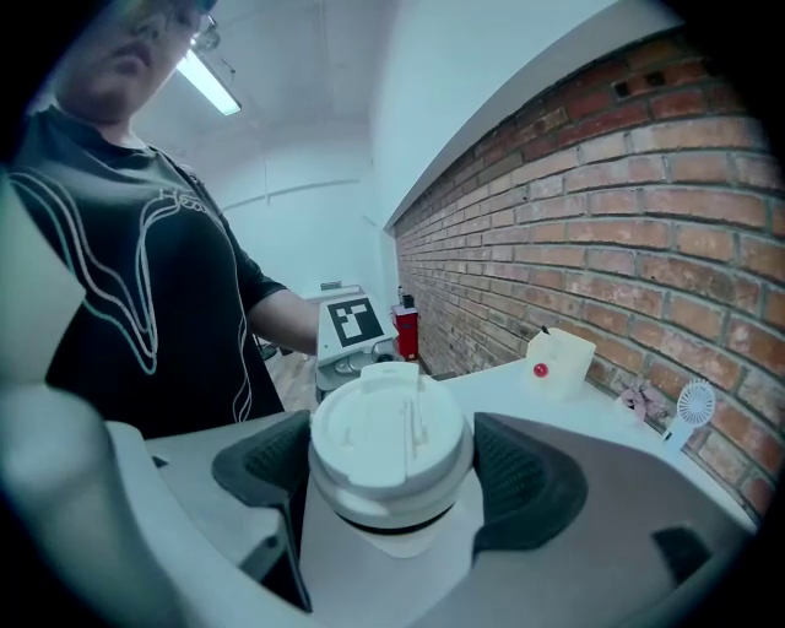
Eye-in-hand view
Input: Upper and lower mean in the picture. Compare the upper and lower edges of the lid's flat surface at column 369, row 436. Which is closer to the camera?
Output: lower
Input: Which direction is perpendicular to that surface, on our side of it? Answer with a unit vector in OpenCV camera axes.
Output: (-0.06, -0.87, -0.49)
